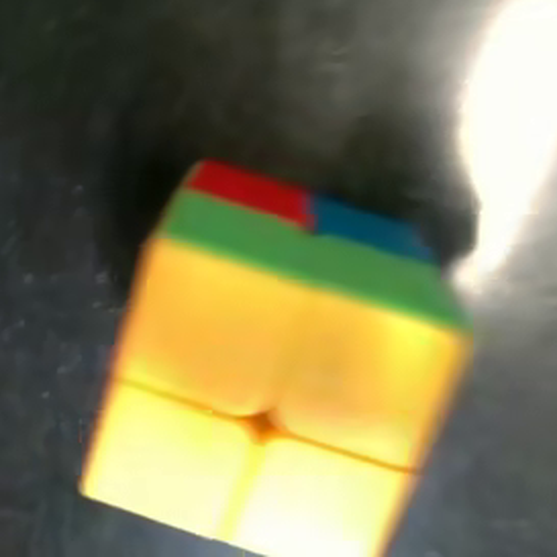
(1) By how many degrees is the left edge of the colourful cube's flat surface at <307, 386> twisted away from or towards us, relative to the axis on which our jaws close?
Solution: away by 6 degrees
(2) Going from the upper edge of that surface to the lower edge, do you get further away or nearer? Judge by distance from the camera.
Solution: further away
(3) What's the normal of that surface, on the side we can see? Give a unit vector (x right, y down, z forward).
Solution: [-0.01, 0.36, -0.93]
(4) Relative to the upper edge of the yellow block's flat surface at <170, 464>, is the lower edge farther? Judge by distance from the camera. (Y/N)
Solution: Y
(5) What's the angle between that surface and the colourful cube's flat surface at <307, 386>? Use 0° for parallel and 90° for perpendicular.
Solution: 1 degree
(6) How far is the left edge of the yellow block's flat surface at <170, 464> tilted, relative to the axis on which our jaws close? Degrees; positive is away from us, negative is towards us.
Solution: 6
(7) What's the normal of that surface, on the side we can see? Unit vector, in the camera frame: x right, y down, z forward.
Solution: [-0.03, 0.35, -0.94]
